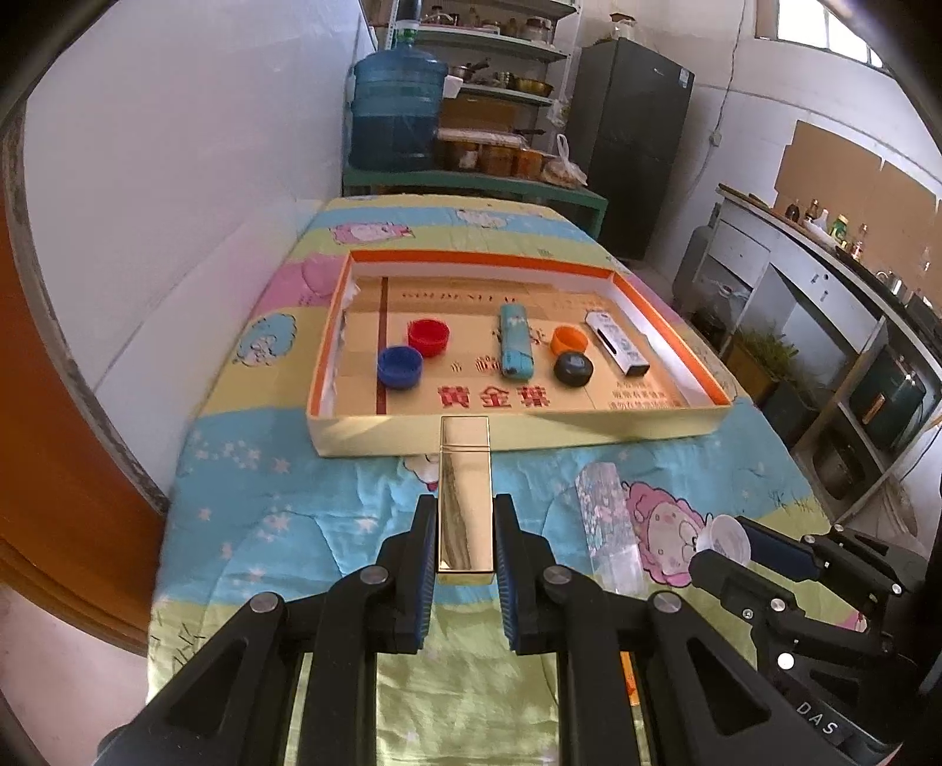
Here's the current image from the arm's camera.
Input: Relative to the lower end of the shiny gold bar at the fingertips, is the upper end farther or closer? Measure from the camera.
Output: farther
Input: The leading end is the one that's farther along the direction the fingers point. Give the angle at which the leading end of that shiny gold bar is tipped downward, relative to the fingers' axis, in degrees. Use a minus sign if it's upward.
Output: -40
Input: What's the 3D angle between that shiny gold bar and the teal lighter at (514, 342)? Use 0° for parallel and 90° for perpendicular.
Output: 4°
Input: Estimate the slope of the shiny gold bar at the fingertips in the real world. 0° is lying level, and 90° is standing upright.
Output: 9°
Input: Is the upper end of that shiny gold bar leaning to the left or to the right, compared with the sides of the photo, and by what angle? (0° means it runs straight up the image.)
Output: 0°
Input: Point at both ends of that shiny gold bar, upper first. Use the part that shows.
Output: (466, 416) and (465, 574)
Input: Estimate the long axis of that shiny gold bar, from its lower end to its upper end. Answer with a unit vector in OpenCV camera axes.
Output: x=0.00, y=-0.77, z=0.64
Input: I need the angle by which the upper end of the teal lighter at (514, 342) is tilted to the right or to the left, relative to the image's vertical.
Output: left by 4°
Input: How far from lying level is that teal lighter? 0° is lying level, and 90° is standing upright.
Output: 6°
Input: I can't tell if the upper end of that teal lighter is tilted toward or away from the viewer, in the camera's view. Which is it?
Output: away
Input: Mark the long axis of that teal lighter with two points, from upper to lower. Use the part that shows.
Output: (511, 302) and (517, 382)
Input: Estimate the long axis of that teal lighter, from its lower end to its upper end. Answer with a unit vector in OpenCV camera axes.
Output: x=0.04, y=-0.73, z=0.68
